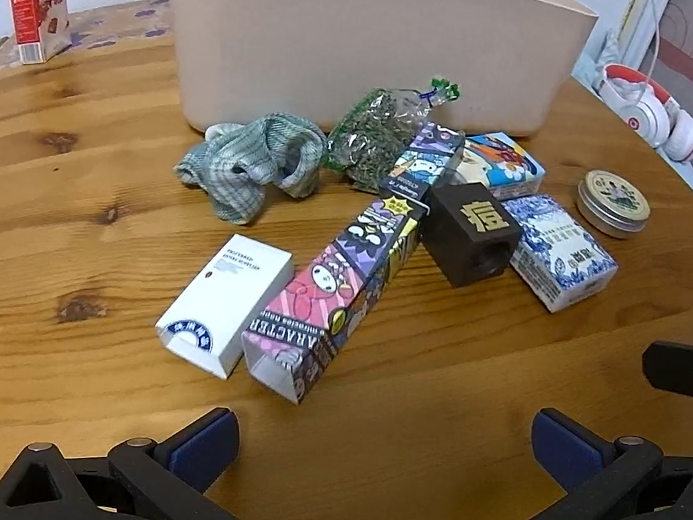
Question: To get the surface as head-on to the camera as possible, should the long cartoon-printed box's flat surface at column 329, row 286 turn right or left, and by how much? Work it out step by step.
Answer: Normal (right, down, forward): [0.18, -0.65, -0.73]
Result: Turn it left by 11 degrees

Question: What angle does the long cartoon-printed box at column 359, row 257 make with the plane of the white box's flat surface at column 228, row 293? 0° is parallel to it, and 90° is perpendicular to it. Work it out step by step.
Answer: Ends: upper column 455, row 129; lower column 267, row 387
Axis, lower to upper (right, down, forward): [0.47, -0.63, 0.61]
Other normal: [0.05, -0.71, -0.70]
Result: 3 degrees

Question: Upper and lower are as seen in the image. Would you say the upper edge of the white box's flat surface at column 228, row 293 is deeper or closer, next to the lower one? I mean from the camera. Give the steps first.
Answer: Normal (right, down, forward): [0.05, -0.71, -0.70]
Result: Deeper

